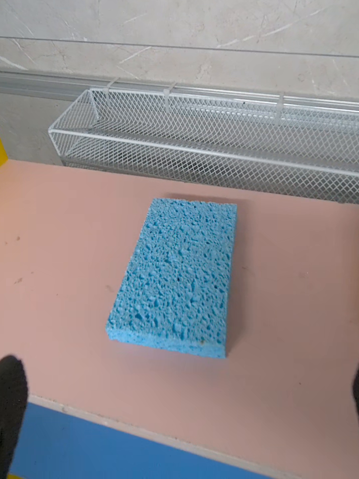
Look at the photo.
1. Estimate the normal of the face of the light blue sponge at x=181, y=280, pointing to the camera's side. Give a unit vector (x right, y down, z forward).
(-0.09, -0.69, -0.72)
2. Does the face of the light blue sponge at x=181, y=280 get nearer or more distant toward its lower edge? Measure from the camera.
nearer
